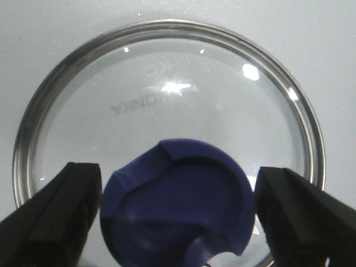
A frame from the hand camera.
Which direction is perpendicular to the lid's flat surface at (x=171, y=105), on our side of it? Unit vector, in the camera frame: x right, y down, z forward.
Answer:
[0.05, 0.14, -0.99]
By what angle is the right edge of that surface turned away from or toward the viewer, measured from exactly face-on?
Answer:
away by 1 deg
